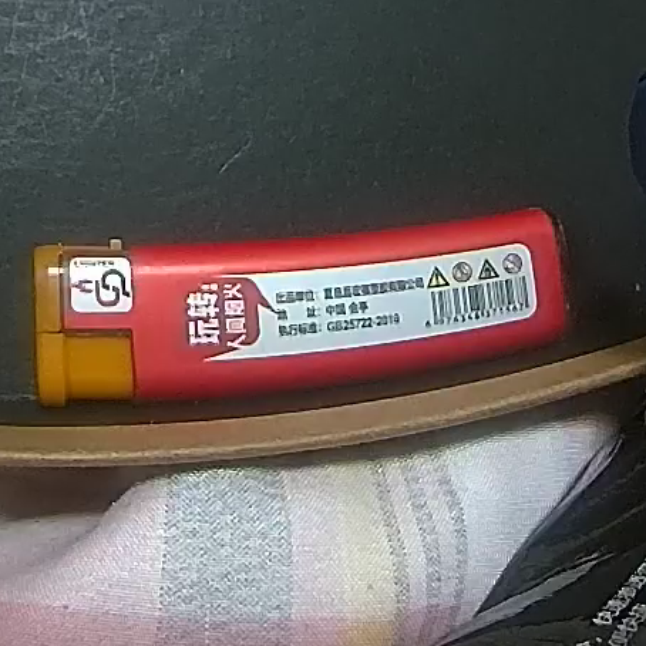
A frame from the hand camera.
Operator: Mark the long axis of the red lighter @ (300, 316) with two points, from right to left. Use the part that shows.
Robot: (564, 279) and (34, 322)
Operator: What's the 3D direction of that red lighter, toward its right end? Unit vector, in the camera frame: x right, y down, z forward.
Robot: [0.95, -0.09, 0.30]
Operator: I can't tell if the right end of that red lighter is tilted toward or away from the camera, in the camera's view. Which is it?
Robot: away
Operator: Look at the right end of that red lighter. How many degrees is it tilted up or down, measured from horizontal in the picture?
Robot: 5° up
